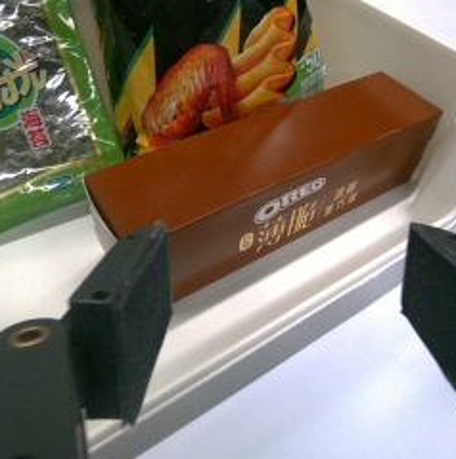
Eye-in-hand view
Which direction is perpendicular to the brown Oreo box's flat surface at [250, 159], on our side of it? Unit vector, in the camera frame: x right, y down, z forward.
(0.03, -0.62, -0.78)

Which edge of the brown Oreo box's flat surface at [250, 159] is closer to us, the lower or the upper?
Lower.

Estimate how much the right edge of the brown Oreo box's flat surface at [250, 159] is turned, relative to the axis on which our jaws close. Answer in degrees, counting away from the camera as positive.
4

